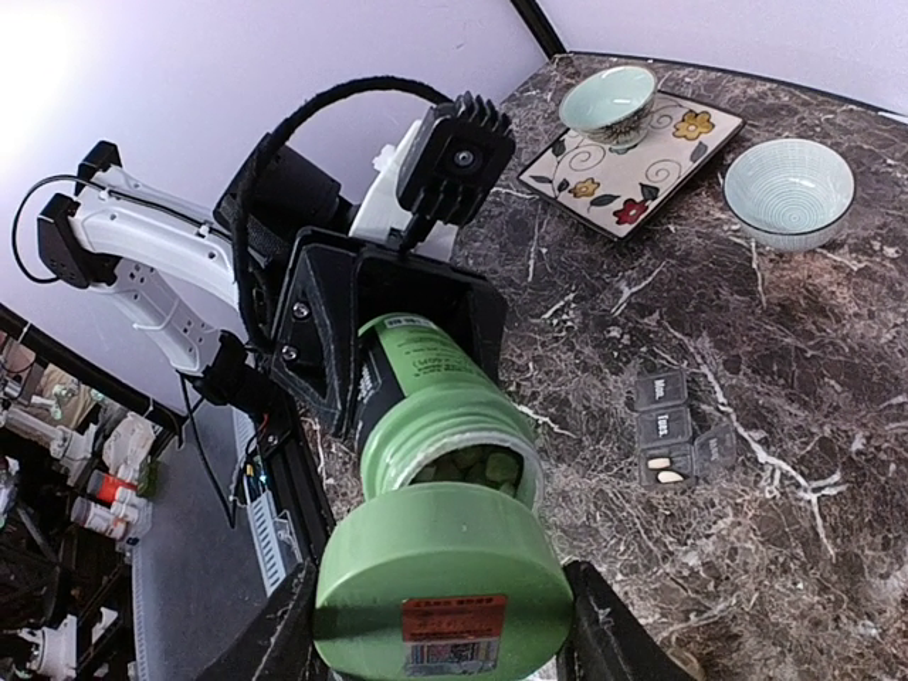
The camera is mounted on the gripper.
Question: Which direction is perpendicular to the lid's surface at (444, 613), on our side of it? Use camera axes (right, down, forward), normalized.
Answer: x=0.10, y=0.25, z=-0.96

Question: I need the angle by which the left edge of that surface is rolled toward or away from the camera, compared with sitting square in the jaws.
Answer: toward by 5 degrees

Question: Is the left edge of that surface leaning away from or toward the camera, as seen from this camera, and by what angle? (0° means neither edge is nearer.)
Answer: toward by 7 degrees

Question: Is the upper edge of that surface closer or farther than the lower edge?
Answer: closer

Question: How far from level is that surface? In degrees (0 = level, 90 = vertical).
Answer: 63 degrees

